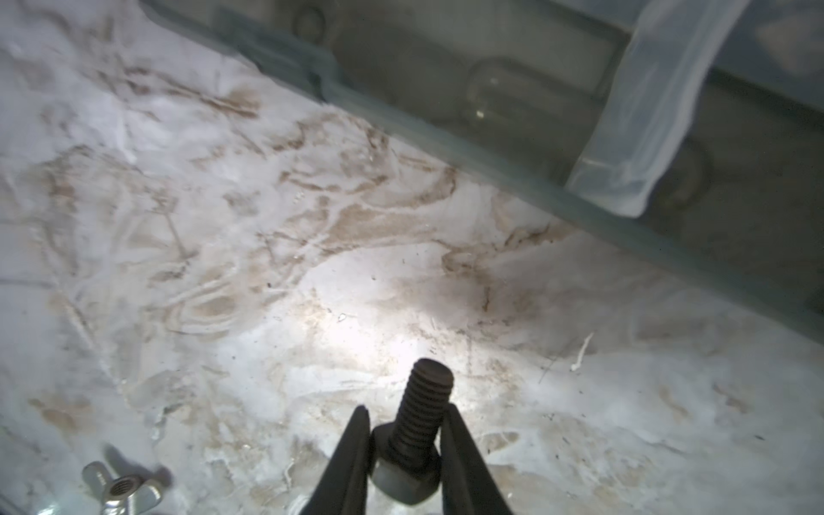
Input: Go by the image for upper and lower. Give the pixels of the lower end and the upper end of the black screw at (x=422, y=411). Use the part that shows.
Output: (x=401, y=465) and (x=440, y=363)
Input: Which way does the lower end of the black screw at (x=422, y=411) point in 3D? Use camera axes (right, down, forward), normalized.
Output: [-0.38, 0.93, -0.04]
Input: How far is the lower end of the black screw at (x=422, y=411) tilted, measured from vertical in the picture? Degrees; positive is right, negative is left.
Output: -20
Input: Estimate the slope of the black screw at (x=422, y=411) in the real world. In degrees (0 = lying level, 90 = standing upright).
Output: 15°
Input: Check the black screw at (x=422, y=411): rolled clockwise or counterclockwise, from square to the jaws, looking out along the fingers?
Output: Clockwise
